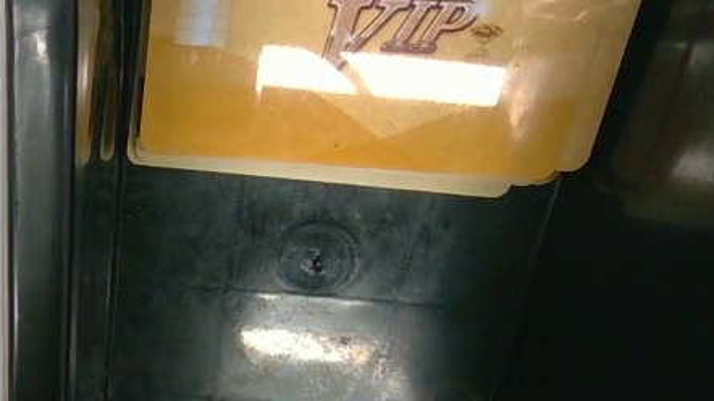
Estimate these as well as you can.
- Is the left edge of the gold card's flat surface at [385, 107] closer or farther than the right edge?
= closer
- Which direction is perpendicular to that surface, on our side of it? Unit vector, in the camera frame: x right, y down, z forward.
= x=0.26, y=0.16, z=-0.95
